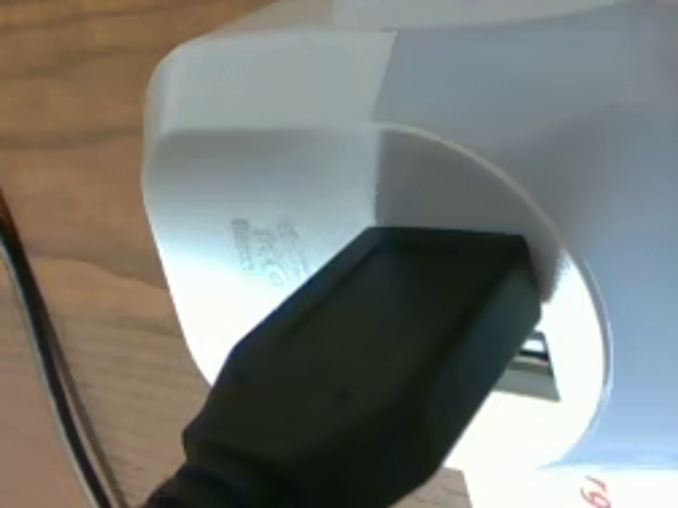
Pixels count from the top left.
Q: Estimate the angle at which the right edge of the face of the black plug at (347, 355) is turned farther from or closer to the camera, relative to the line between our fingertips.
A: closer by 11°
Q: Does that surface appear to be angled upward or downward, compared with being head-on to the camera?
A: up
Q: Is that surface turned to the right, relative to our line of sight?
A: nope
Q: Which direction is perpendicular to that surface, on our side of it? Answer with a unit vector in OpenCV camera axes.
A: (-0.18, -0.88, -0.44)
